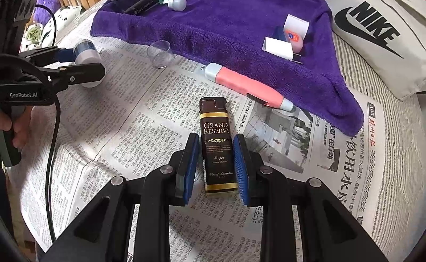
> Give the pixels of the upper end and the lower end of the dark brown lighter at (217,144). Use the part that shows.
(212,96) and (223,193)
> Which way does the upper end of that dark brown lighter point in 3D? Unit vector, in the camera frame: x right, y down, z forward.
[-0.10, -0.95, 0.30]
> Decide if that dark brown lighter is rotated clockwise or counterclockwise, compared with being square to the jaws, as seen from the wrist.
Counterclockwise
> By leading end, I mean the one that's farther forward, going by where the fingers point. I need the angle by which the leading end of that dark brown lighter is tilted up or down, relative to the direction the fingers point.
46 degrees up
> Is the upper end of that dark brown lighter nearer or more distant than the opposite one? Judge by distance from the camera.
More distant
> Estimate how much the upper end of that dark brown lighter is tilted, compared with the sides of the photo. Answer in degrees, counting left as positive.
7
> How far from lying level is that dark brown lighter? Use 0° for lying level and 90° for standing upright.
6 degrees
